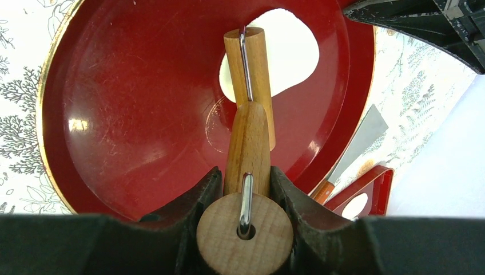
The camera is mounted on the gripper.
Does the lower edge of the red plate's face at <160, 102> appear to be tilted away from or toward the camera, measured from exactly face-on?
Away from the camera
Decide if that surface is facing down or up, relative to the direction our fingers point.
Up
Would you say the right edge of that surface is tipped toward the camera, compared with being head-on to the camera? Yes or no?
No
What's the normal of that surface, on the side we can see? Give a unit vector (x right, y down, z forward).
(0.46, 0.51, -0.73)
